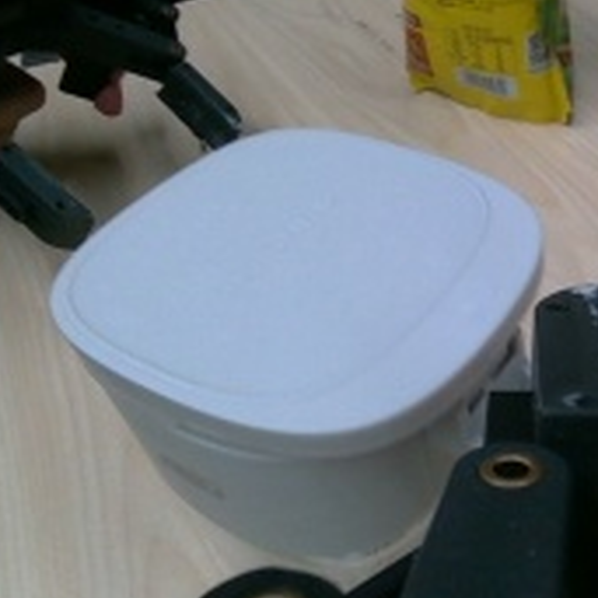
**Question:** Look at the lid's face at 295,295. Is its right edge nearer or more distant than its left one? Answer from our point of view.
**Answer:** Nearer

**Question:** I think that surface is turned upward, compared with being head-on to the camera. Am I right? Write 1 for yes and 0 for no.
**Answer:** 1

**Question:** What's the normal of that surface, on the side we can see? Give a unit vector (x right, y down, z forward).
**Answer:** (-0.22, -0.71, -0.67)

